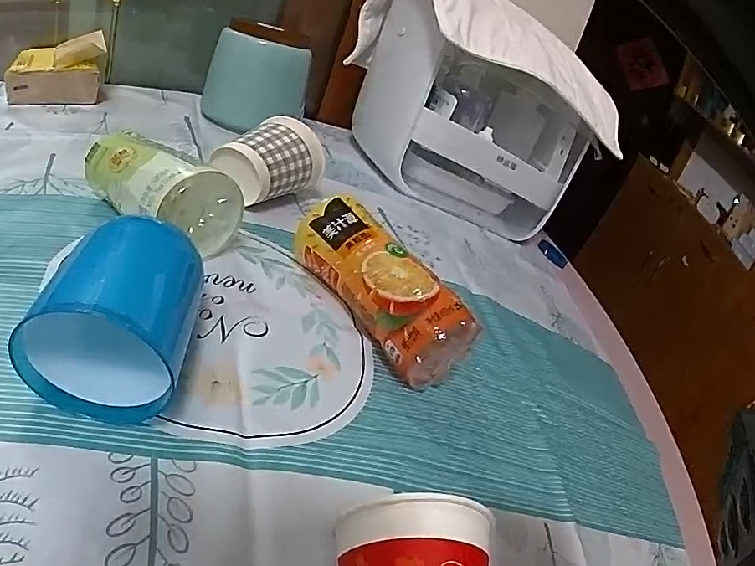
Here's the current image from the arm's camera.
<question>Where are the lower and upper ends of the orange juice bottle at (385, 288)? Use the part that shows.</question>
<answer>(453, 370) and (309, 212)</answer>
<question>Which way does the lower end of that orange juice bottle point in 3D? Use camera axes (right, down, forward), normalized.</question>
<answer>[0.60, 0.65, -0.47]</answer>
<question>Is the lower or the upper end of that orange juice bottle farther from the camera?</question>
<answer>The upper end.</answer>
